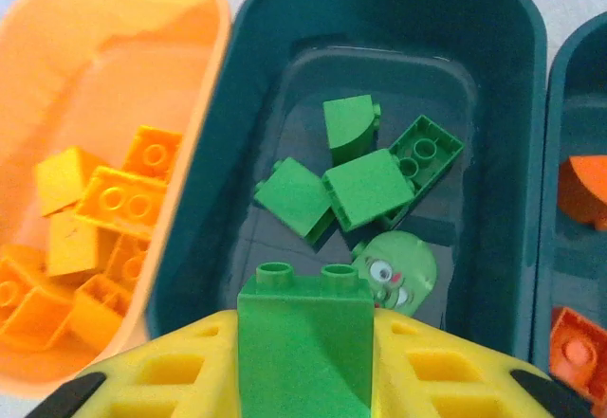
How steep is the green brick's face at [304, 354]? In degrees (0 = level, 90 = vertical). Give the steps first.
Normal (right, down, forward): x=-0.01, y=0.06, z=-1.00
Up: x=-0.14, y=-0.26, z=-0.96
Result: 20°
